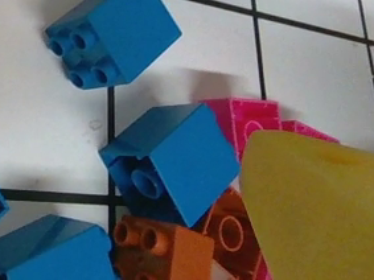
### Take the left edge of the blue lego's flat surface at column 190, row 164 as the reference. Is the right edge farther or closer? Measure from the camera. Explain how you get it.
Normal (right, down, forward): [0.71, -0.06, -0.71]
Result: Farther

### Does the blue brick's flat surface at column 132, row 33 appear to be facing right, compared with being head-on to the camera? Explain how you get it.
Normal (right, down, forward): [0.70, -0.04, -0.71]
Result: Yes

